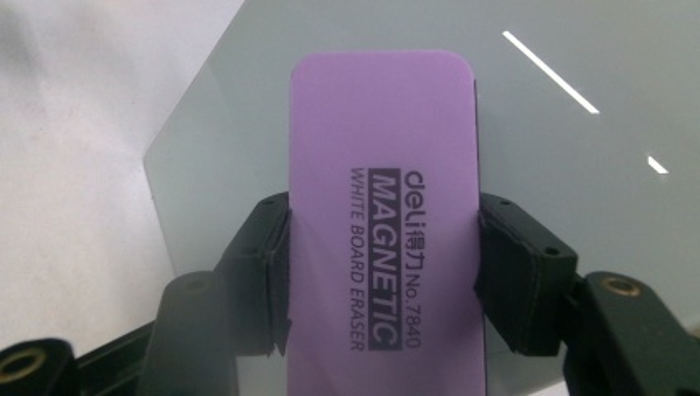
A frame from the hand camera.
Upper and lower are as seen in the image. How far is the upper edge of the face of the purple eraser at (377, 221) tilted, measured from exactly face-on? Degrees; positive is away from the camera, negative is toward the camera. 3
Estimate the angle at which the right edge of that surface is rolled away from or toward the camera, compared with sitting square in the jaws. 4 deg toward.
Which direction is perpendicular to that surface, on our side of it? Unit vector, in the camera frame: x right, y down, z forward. (-0.06, -0.12, -0.99)
